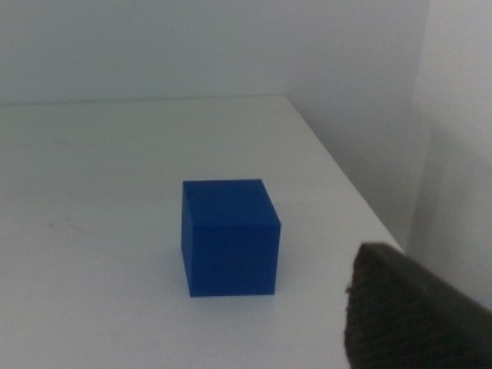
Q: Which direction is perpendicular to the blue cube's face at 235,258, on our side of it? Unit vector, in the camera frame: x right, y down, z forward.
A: (0.18, 0.51, -0.84)
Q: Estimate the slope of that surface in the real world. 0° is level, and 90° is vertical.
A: 89 deg
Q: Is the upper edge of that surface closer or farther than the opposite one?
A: Closer
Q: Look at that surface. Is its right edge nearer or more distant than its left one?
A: More distant
